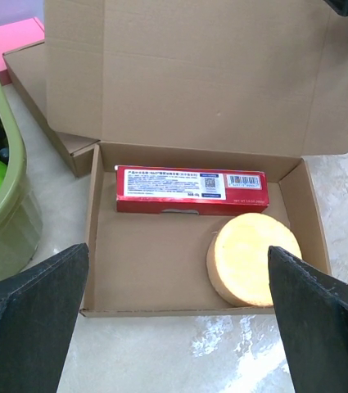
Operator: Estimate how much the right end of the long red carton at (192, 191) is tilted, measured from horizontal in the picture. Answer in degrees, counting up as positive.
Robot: -1
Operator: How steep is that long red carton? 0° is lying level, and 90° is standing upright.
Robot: 1 degree
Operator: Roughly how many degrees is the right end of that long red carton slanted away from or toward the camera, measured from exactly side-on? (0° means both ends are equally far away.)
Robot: away by 11 degrees
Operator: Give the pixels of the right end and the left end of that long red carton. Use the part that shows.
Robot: (269, 193) and (115, 190)
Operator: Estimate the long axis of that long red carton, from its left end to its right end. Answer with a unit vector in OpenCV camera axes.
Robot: x=0.99, y=0.02, z=0.12
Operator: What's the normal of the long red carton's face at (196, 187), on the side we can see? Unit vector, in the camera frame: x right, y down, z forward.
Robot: x=0.14, y=-0.40, z=-0.91
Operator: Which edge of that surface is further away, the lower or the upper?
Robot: upper
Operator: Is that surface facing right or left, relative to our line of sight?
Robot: right
